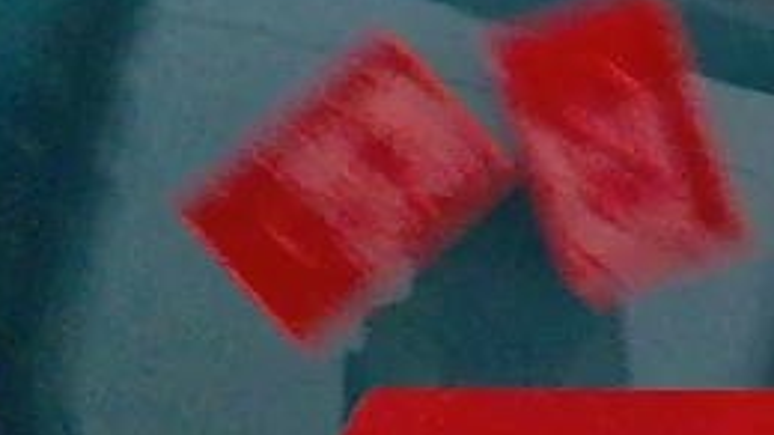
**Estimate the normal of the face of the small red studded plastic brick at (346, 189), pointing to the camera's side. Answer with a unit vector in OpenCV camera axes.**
x=-0.08, y=0.05, z=-1.00

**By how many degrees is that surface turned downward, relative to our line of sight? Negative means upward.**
1

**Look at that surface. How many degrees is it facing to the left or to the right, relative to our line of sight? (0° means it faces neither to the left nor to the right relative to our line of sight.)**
6 degrees left.

